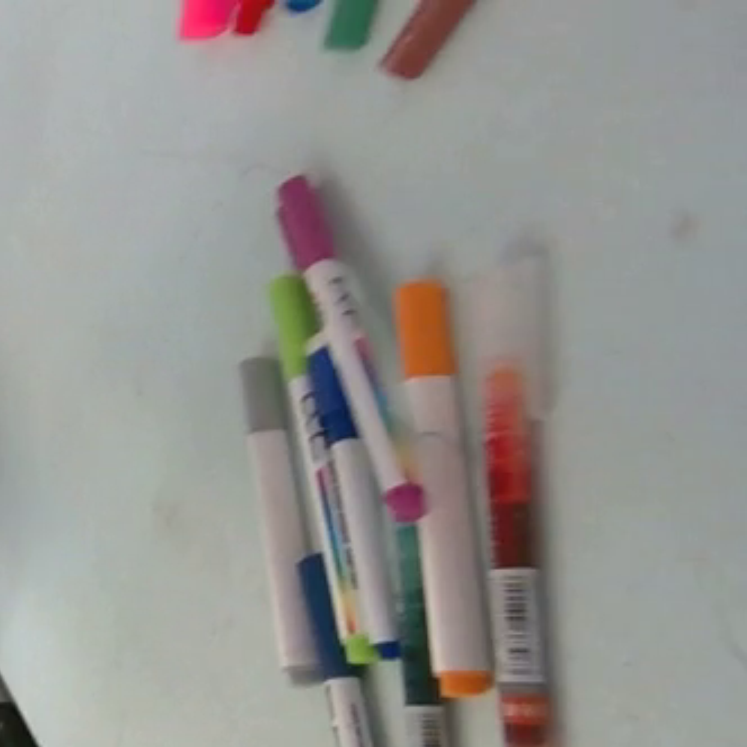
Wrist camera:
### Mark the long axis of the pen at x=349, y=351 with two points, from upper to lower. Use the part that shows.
x=288, y=179 and x=408, y=523

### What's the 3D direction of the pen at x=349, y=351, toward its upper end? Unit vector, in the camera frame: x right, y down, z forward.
[-0.26, -0.75, 0.61]

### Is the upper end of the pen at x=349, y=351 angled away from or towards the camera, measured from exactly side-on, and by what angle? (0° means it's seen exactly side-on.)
Away from the camera by 40 degrees

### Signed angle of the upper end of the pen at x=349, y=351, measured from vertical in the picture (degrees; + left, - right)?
19

